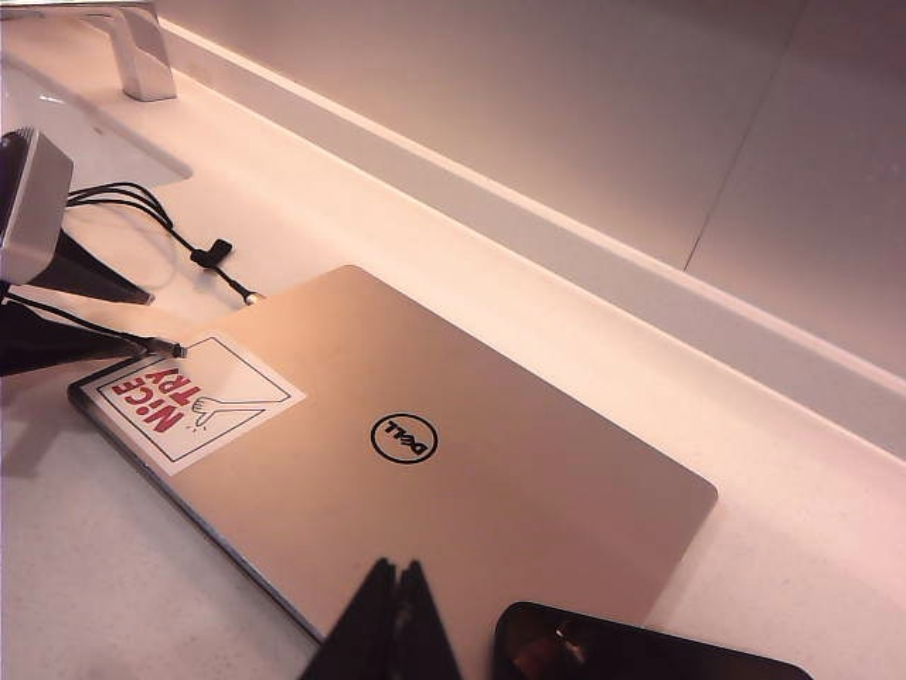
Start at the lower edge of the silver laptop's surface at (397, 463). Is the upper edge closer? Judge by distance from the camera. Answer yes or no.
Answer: no
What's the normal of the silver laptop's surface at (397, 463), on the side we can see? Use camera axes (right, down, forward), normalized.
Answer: x=0.17, y=-0.78, z=-0.60
